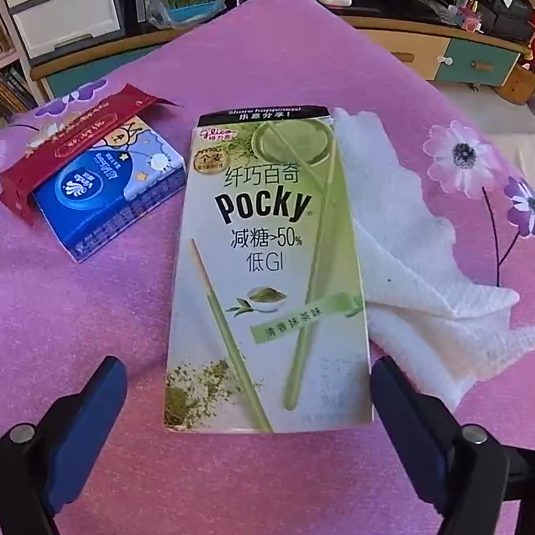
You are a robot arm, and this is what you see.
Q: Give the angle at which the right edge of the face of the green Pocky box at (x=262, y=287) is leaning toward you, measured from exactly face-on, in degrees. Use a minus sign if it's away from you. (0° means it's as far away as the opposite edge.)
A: 5
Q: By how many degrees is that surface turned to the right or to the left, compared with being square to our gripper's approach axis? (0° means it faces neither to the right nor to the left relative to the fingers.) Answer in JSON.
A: {"direction": "left", "degrees": 9}
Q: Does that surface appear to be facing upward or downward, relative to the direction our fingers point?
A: Up.
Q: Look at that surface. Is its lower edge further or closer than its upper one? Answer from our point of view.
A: Closer.
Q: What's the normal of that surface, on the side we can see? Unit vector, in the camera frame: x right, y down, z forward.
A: x=-0.07, y=-0.45, z=-0.89
